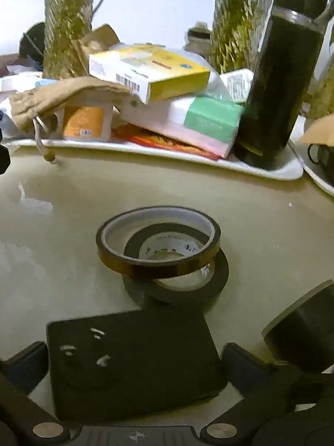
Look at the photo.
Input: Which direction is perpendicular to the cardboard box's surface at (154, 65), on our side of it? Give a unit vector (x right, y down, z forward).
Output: [0.15, -0.62, -0.77]
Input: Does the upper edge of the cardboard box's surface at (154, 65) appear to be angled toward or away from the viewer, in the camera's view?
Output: Away from the viewer
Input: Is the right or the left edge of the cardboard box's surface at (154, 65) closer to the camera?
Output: The left edge
